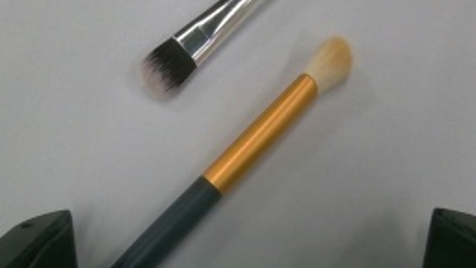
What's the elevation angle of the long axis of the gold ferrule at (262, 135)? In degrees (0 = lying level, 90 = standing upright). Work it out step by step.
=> Ends: upper (314, 81); lower (214, 185)
Axis, lower to upper (right, down, forward): [0.68, -0.69, 0.25]
Up: [0.09, -0.30, -0.95]
Result: 2 deg.
